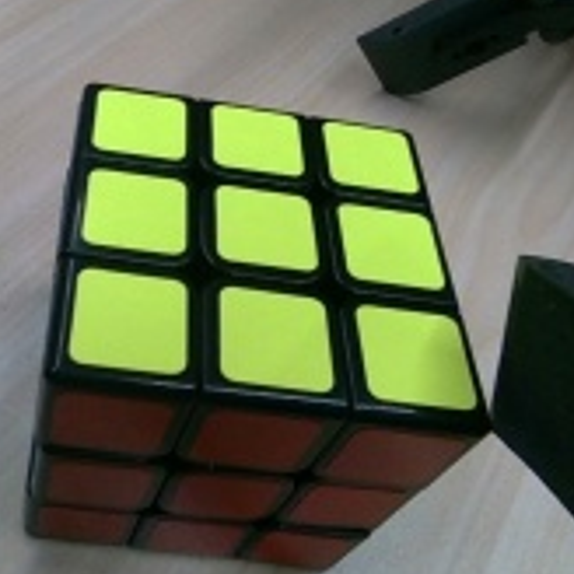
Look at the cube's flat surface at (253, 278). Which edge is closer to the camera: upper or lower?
Lower.
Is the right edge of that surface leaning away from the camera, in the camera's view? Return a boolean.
True
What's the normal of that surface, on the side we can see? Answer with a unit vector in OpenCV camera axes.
x=0.32, y=-0.56, z=-0.77
